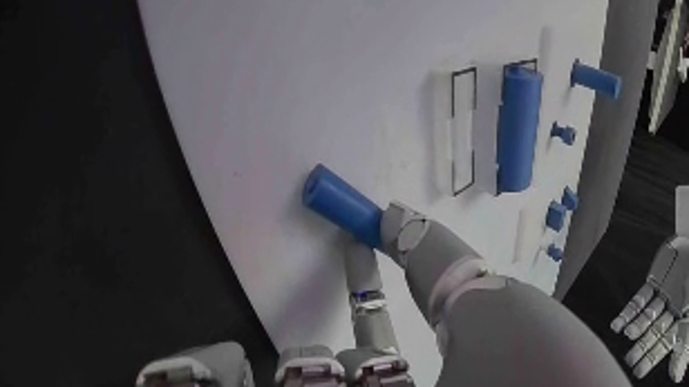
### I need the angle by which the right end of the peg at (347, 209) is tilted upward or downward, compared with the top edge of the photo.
36 deg downward

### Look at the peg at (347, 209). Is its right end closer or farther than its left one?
Farther

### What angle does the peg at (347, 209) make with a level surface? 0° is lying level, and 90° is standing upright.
10 deg

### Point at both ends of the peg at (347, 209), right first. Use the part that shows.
(388, 239) and (305, 179)

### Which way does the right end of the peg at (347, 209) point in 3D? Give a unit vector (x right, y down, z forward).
(0.78, 0.47, 0.41)

